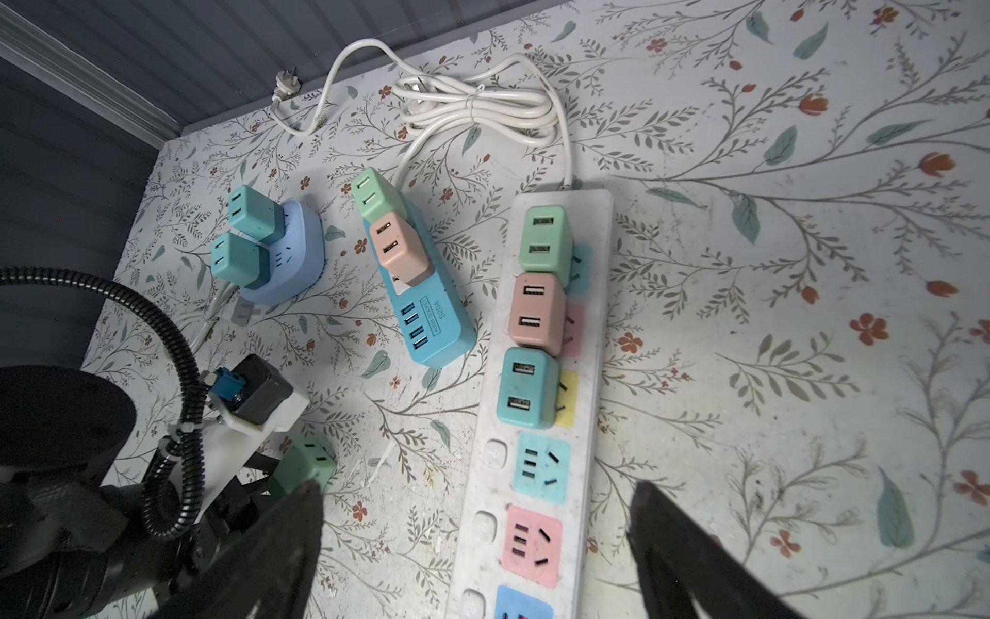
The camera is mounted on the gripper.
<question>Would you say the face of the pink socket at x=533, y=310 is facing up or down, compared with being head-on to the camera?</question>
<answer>up</answer>
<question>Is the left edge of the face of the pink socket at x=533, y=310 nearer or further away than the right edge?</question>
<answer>further away</answer>
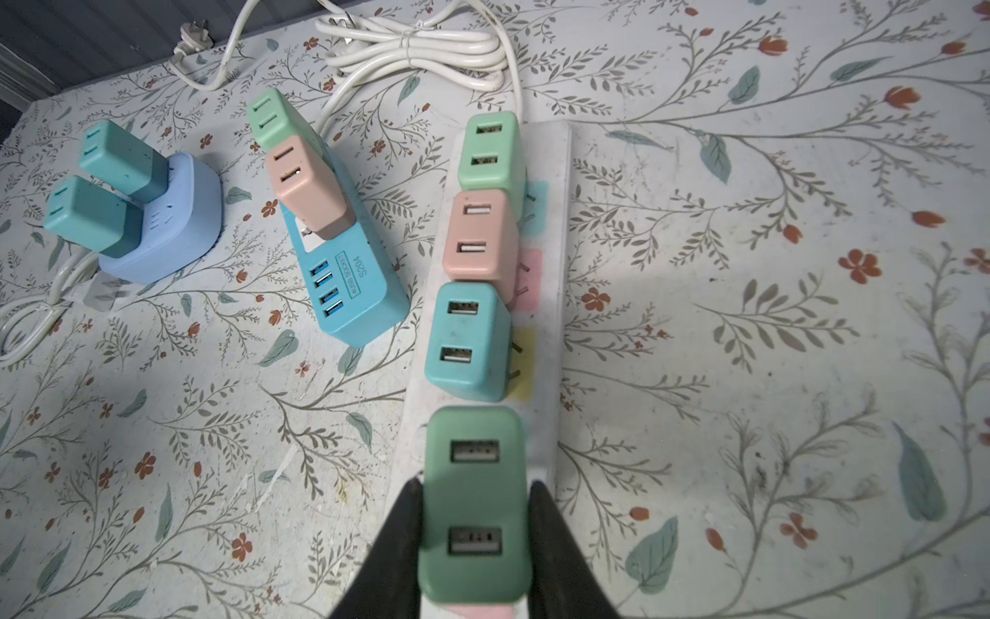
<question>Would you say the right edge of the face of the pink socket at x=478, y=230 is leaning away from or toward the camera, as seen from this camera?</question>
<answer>toward the camera</answer>
